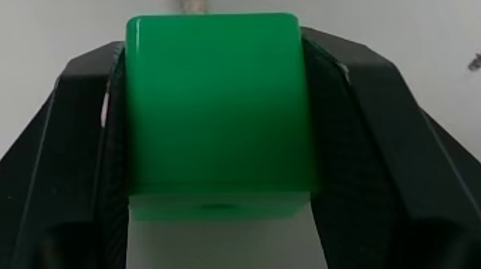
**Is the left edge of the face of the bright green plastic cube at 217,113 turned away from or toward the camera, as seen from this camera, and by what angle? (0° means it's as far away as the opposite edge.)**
Toward the camera by 5°

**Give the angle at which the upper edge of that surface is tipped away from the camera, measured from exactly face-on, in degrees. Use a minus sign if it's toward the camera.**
13

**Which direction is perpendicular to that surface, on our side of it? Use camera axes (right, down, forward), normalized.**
x=0.11, y=-0.20, z=-0.97

